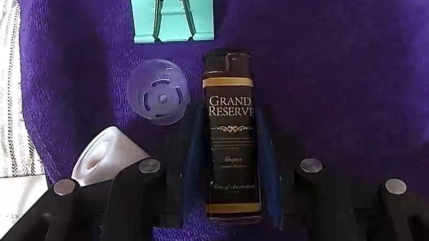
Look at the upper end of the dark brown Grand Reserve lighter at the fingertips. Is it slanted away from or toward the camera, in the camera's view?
Away from the camera.
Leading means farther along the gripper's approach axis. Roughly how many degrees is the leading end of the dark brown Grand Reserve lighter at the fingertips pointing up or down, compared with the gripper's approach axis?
46 degrees up.
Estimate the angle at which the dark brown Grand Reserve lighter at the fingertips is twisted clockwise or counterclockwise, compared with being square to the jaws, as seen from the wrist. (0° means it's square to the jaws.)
6 degrees counterclockwise.
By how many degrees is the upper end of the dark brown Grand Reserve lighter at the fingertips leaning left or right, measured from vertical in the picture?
4 degrees left.
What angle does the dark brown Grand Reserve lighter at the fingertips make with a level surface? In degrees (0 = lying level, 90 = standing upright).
2 degrees.
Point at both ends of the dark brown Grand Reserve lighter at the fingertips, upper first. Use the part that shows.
224,49 and 238,223
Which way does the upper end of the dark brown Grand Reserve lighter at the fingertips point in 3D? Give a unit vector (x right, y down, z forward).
[-0.05, -0.97, 0.22]
